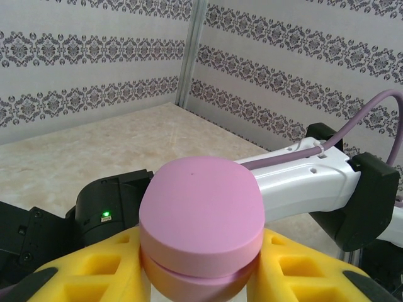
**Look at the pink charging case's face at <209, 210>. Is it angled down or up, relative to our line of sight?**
up

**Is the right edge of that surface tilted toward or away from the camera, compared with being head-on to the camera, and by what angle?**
away by 4°

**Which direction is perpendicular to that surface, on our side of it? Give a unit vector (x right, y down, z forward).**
x=0.02, y=-0.87, z=-0.49

